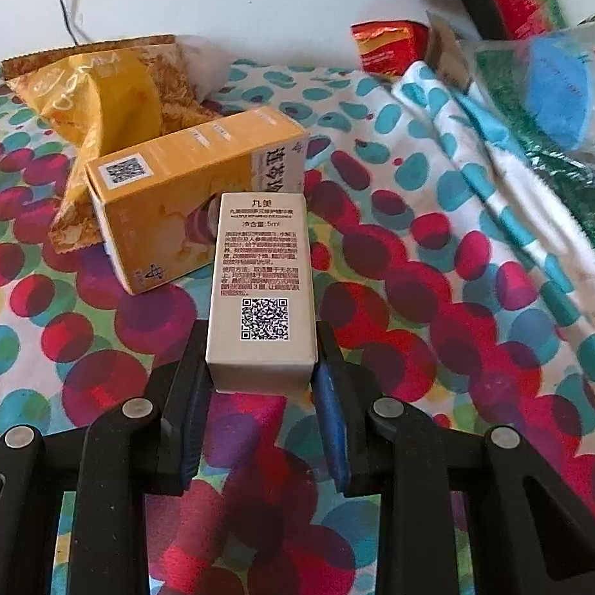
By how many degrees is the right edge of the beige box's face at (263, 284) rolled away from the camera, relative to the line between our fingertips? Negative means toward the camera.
-1
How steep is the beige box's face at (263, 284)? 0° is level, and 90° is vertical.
5 deg
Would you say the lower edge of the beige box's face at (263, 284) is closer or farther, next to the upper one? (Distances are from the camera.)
Closer
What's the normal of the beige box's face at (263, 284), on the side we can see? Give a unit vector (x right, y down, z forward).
x=0.06, y=-0.50, z=-0.87
